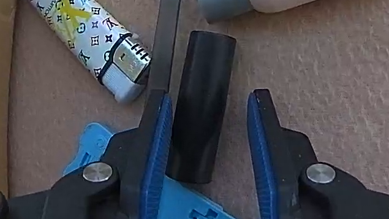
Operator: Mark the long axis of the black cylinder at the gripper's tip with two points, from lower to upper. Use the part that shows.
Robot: 186,183 and 212,32
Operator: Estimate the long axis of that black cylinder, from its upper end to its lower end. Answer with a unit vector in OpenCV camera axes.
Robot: [-0.17, 0.98, 0.14]
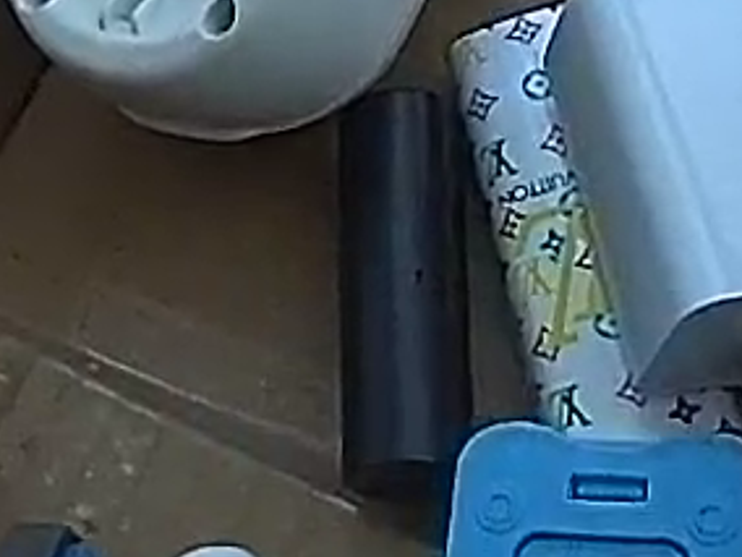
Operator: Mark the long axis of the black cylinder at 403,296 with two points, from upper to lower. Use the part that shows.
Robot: 399,84 and 409,508
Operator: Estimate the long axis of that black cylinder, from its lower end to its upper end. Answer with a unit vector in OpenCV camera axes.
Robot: [-0.01, -0.91, 0.42]
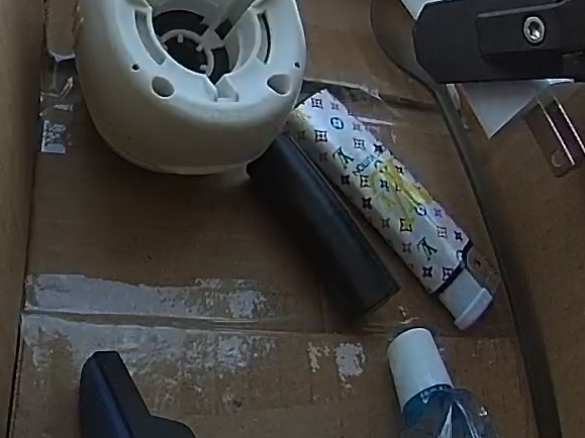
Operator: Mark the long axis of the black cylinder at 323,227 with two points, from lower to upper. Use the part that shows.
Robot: 376,308 and 265,149
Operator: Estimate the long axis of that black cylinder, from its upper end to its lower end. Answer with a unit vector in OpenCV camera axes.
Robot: [0.58, 0.78, -0.23]
